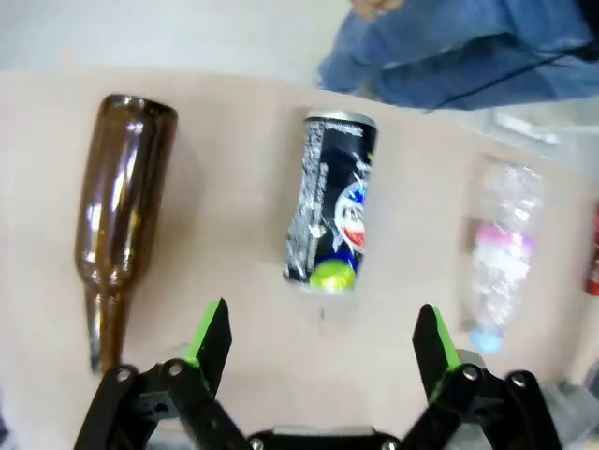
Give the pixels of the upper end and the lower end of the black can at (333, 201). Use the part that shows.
(343, 111) and (321, 292)

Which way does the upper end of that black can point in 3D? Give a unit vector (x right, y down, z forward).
(0.11, -0.99, -0.13)

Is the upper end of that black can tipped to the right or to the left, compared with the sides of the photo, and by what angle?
7 degrees right

